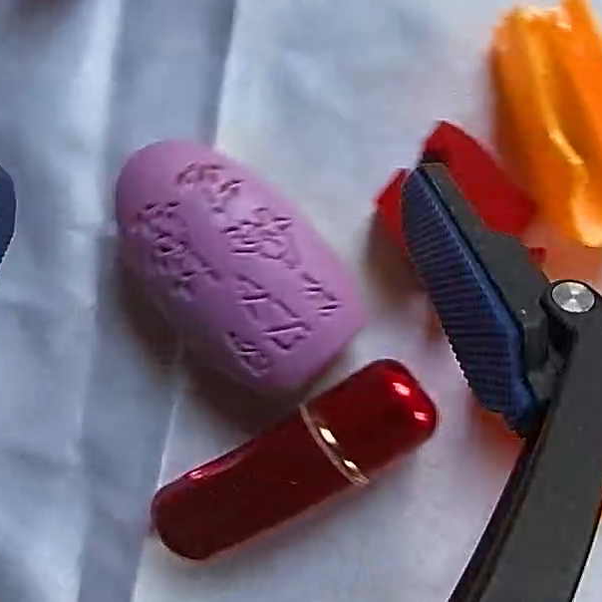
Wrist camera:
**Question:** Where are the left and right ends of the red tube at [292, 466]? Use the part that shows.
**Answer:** [157, 532] and [419, 384]

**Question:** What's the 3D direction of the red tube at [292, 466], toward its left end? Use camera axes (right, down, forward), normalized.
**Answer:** x=-0.80, y=0.58, z=0.12

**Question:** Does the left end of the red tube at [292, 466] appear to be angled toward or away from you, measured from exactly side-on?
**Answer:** Away

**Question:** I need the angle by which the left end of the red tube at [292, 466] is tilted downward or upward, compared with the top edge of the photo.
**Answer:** Down by 29 degrees

